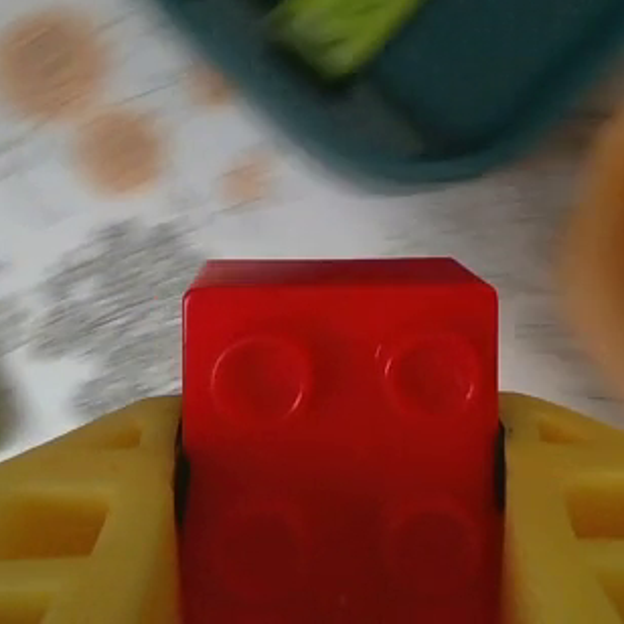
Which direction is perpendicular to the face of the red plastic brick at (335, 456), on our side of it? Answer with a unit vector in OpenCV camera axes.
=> x=0.04, y=0.03, z=-1.00
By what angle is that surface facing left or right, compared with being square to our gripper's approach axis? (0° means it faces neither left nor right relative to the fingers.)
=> 4° right
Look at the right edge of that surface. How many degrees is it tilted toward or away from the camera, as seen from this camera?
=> 4° away
